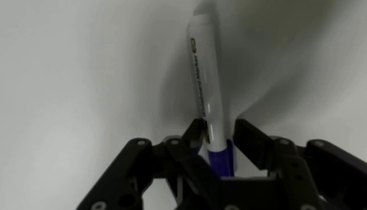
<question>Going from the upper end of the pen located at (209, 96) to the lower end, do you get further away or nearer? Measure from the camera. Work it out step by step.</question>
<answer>Ends: lower (221, 177); upper (197, 15)
Axis, upper to lower (right, down, forward): (0.18, 0.94, 0.30)
Result: further away</answer>
